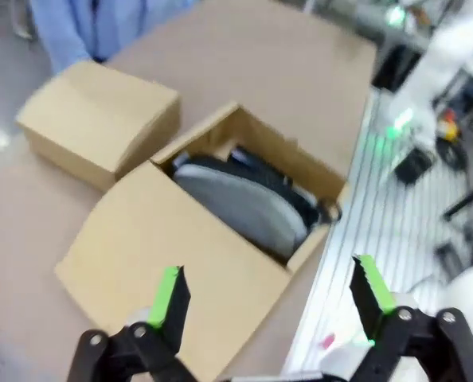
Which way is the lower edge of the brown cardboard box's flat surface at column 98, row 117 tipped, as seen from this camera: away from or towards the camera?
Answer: towards
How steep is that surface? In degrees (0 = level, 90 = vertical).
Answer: 1 degree
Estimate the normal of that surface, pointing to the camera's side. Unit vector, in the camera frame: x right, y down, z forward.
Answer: [0.13, -0.49, -0.86]
